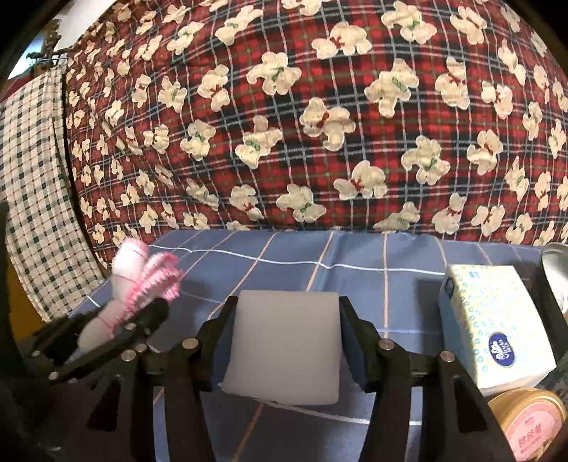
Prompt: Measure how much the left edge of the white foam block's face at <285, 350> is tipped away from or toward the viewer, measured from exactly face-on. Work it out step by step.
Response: Normal (right, down, forward): x=-0.12, y=-0.62, z=-0.77
Result: away by 7°

